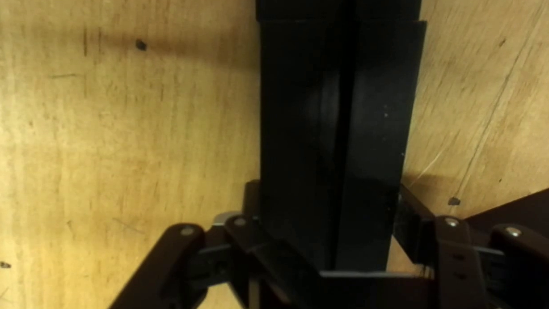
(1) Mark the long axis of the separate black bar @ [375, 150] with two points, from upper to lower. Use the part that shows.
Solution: [389, 21] and [361, 275]
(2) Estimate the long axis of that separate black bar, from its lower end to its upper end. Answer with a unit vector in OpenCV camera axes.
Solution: [-0.01, -0.93, -0.36]
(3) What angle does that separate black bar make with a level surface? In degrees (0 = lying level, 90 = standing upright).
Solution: 2°
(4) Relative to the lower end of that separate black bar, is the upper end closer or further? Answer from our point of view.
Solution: closer
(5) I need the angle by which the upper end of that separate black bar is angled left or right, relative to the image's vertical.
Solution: 6° right
